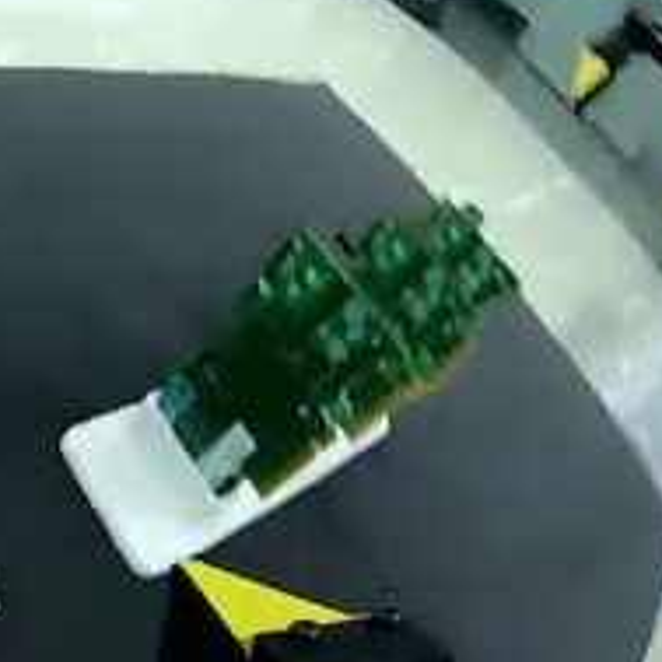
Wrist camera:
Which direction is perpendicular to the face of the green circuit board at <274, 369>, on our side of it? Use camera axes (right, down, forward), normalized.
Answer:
[-0.49, 0.21, -0.85]
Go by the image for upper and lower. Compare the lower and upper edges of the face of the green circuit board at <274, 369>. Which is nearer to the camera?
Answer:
Upper.
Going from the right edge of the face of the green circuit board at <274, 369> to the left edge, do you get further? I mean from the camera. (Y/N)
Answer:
Y
